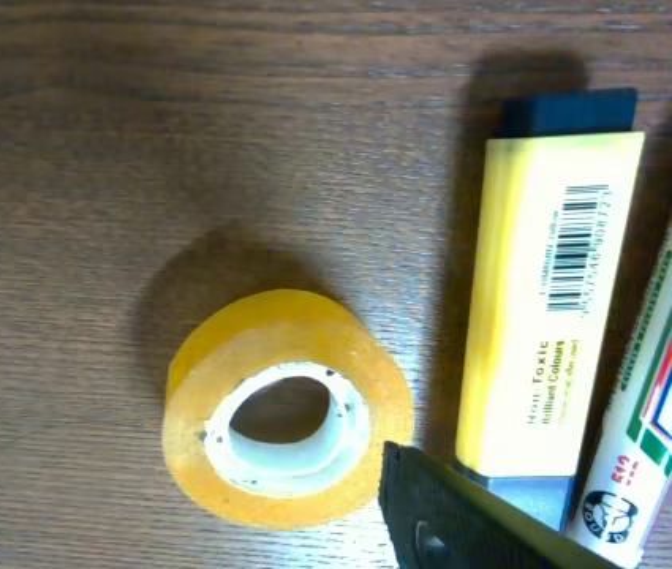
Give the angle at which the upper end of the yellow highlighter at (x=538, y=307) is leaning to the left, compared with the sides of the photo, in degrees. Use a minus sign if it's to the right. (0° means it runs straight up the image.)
-8

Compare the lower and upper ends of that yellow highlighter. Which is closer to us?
The upper end

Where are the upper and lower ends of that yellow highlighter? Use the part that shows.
(x=569, y=93) and (x=507, y=513)

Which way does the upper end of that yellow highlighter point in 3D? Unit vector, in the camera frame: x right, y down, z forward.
x=0.03, y=-0.96, z=-0.28

